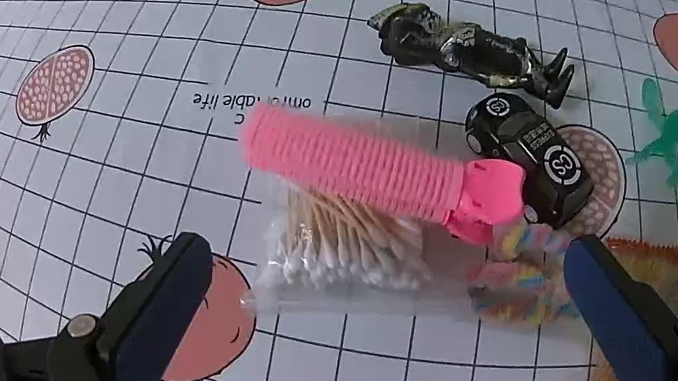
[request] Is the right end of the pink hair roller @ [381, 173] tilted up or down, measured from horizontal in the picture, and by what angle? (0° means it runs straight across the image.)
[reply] 18° down.
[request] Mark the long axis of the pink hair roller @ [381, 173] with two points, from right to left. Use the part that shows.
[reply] [521, 215] and [243, 127]
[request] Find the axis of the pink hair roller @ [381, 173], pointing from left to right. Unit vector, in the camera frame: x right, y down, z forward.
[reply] [0.95, 0.31, -0.02]
